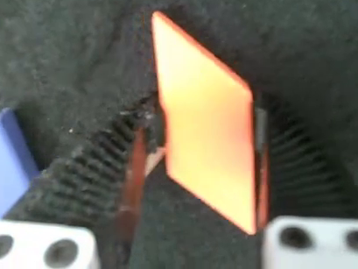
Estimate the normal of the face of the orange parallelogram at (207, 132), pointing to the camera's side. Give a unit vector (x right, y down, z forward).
[-0.27, 0.55, -0.79]
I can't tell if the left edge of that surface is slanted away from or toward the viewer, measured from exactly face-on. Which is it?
Away
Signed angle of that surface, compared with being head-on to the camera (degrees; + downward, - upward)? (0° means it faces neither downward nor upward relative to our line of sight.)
34
